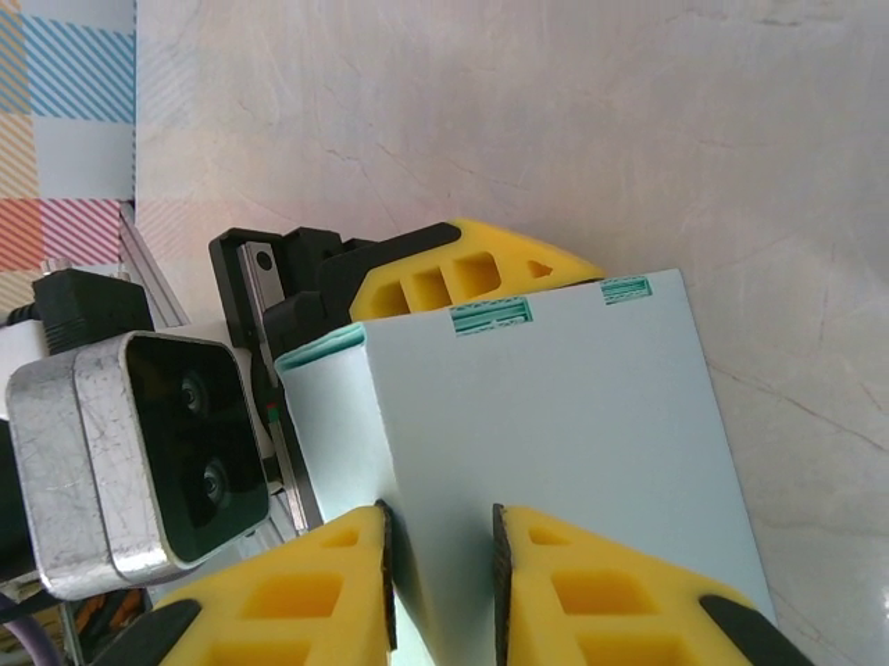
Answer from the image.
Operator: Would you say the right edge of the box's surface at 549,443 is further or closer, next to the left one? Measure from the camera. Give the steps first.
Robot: Normal (right, down, forward): x=0.60, y=-0.14, z=-0.78
Result: Further.
